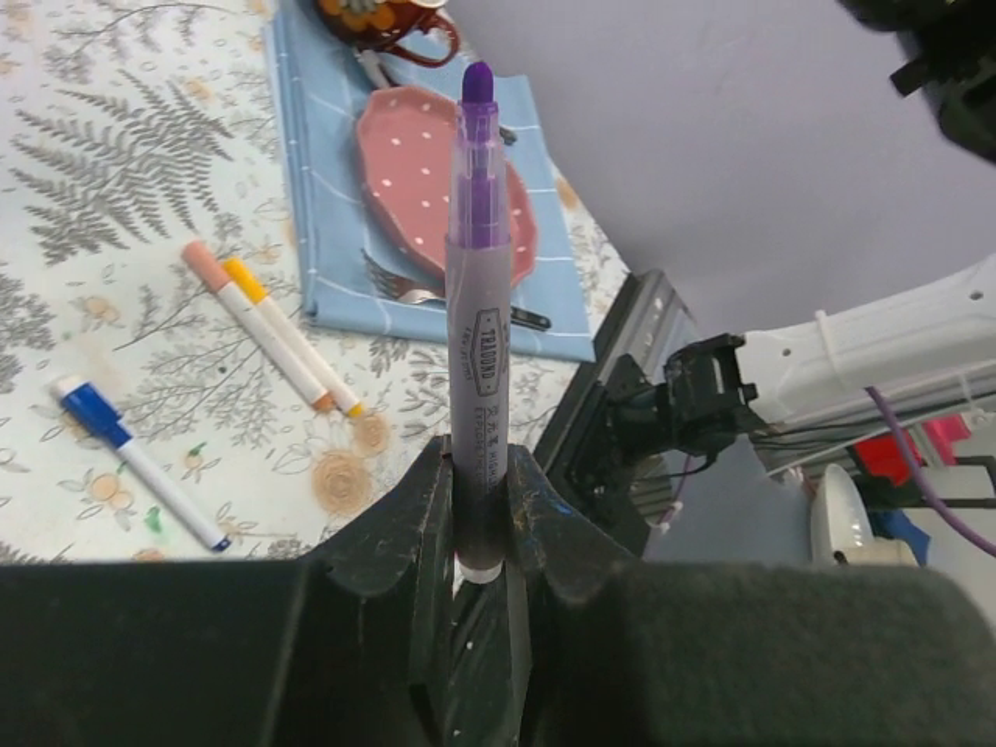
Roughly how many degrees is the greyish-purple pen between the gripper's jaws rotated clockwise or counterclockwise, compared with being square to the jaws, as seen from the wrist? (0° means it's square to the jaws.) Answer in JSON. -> {"direction": "none", "degrees": 0}
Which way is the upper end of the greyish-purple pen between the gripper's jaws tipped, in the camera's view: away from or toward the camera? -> toward
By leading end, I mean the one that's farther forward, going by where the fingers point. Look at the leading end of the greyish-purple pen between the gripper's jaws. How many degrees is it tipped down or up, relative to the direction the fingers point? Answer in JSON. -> {"direction": "up", "degrees": 72}
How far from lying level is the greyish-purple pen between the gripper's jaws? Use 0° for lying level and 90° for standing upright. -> 39 degrees
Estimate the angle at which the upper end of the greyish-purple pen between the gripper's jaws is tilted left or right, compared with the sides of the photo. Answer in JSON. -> {"direction": "none", "degrees": 0}
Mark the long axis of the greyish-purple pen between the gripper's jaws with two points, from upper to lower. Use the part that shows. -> (477, 63) and (481, 582)
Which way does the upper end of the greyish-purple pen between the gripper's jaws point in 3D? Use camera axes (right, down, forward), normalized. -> [0.01, -0.85, -0.52]
